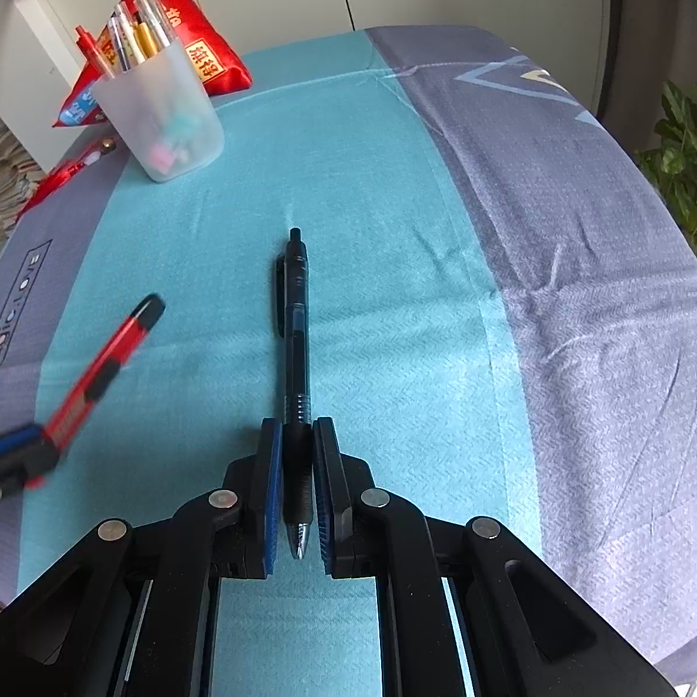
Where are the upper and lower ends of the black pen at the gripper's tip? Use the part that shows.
x=290, y=228 and x=301, y=559

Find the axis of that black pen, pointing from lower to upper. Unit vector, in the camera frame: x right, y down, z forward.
x=-0.10, y=-0.88, z=0.46

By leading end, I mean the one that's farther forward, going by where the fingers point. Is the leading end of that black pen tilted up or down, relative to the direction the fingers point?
up

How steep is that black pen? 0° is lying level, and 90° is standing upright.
1°

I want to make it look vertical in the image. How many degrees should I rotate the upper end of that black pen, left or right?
turn it right by 2°

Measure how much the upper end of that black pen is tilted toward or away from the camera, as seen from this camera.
away by 26°

